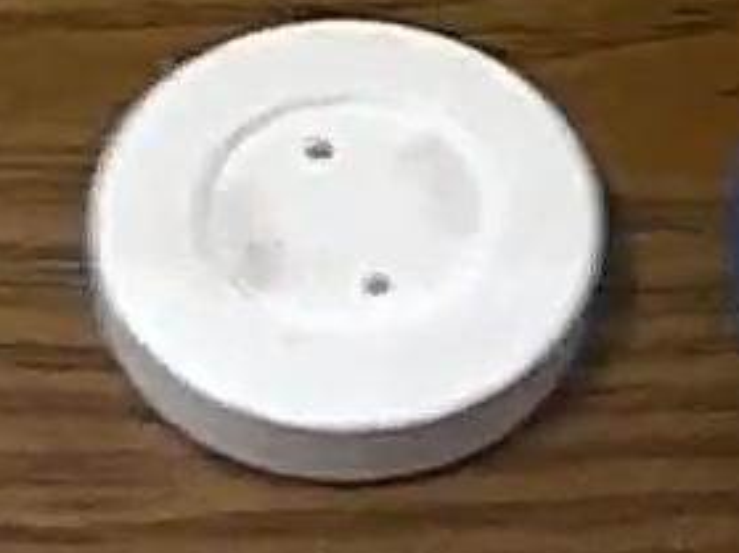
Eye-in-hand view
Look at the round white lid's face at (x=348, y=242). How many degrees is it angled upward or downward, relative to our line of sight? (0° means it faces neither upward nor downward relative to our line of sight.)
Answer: up by 33 deg
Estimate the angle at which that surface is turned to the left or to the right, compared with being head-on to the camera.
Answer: right by 2 deg
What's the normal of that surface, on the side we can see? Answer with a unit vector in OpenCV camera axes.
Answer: x=0.04, y=-0.52, z=-0.85
